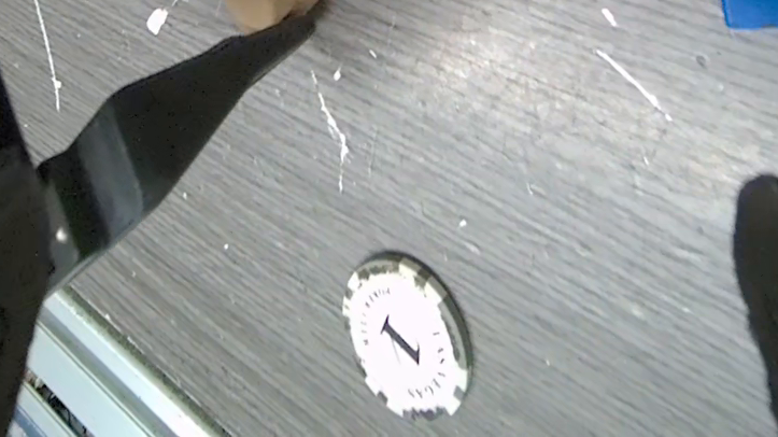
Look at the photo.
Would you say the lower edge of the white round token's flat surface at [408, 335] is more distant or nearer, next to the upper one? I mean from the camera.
More distant

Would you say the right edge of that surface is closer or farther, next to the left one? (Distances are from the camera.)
Closer

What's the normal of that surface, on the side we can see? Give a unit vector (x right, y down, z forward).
(-0.54, 0.41, -0.74)

